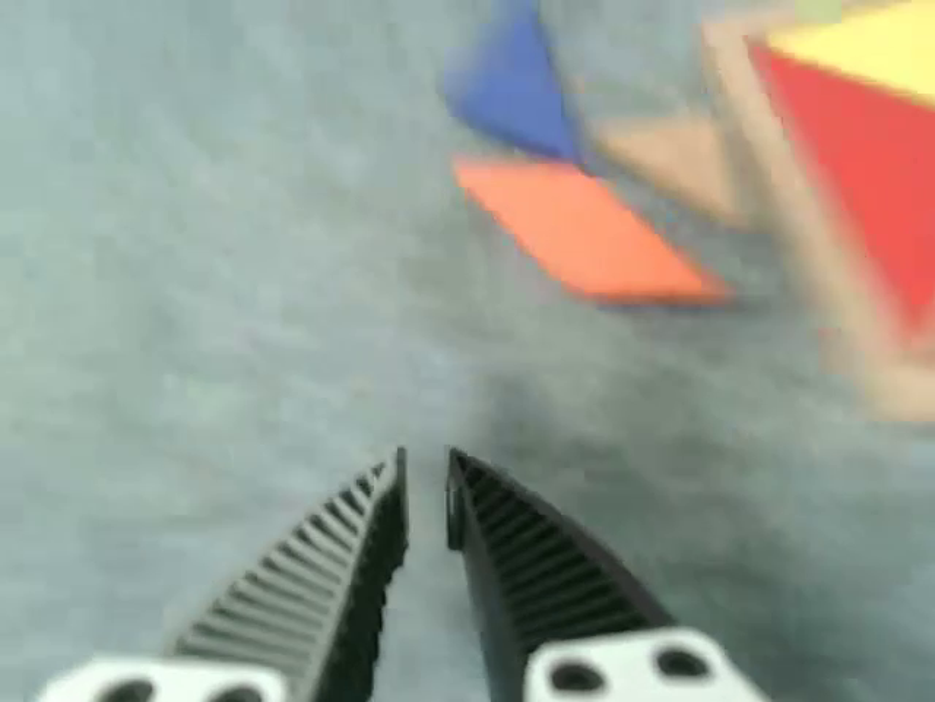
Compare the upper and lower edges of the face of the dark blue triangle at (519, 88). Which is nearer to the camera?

The lower edge.

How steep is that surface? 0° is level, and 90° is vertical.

12°.

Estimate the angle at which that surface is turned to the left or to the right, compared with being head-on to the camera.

To the left by 17°.

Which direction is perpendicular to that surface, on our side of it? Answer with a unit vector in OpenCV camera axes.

[-0.32, -0.16, -0.93]

